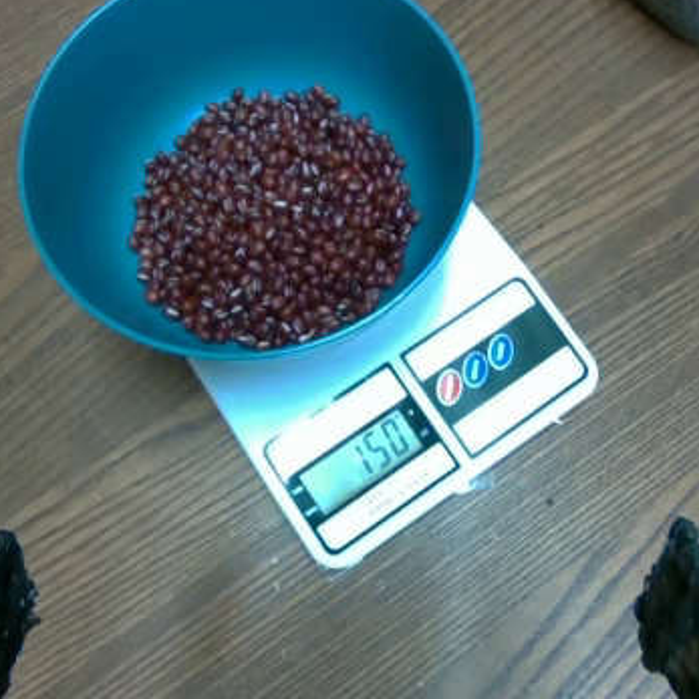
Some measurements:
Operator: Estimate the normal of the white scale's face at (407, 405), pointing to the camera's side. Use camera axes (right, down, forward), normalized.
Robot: [0.01, -0.19, -0.98]
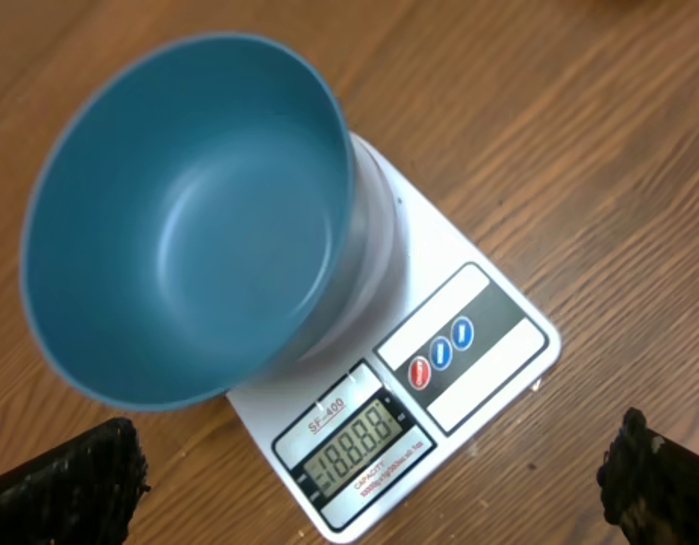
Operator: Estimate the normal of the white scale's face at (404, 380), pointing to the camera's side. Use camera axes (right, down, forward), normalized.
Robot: [-0.30, -0.18, -0.94]
